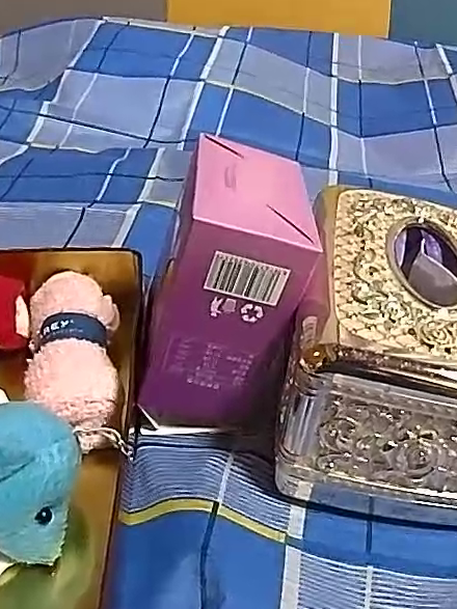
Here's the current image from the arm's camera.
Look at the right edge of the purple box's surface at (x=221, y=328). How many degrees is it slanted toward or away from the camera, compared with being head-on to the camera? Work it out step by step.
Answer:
Normal (right, down, forward): (-0.01, 0.58, -0.81)
Result: 1° toward
